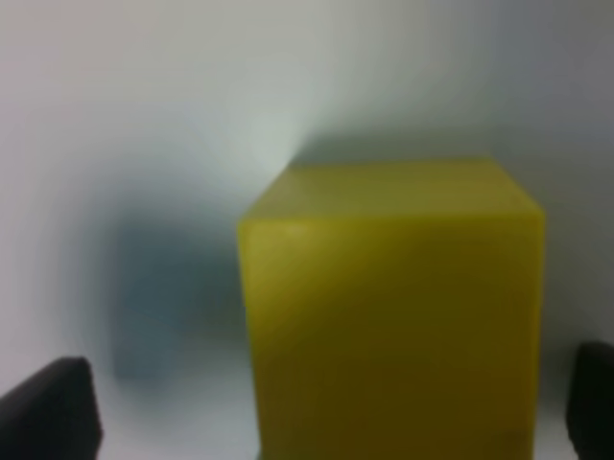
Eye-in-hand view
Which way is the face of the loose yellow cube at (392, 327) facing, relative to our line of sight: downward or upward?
Downward.
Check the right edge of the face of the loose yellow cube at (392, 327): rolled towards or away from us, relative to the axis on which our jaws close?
Towards us.
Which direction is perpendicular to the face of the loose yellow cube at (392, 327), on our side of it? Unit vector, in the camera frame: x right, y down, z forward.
(-0.12, 0.26, -0.96)
